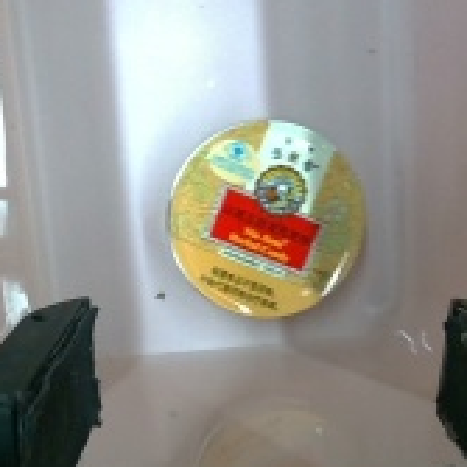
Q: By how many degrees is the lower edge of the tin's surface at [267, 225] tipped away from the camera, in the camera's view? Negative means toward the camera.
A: 2
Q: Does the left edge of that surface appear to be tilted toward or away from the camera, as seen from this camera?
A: toward the camera
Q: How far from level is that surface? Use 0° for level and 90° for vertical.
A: 2°
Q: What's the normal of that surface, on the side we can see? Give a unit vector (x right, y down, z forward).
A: [0.10, 0.04, -0.99]
